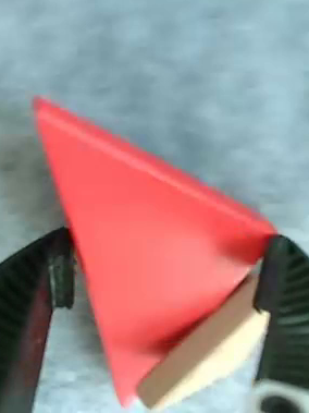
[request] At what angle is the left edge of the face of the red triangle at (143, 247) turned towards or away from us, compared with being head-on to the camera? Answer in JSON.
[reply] {"direction": "towards", "degrees": 7}
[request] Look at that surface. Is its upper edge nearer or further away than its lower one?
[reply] nearer
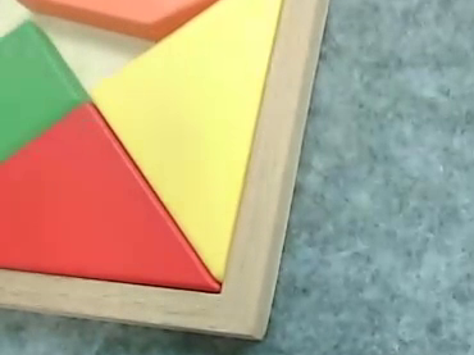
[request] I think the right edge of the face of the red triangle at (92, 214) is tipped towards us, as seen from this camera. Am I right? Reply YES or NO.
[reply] YES
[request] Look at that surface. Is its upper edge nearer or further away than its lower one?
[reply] further away
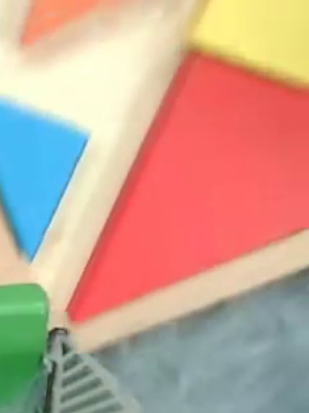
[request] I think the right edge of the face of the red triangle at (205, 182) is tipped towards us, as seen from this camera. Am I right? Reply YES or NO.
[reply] NO
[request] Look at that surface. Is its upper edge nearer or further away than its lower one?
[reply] nearer
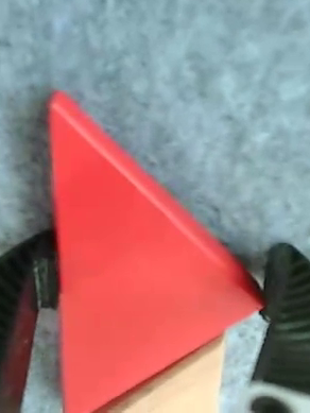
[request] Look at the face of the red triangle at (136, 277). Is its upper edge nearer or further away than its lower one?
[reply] nearer
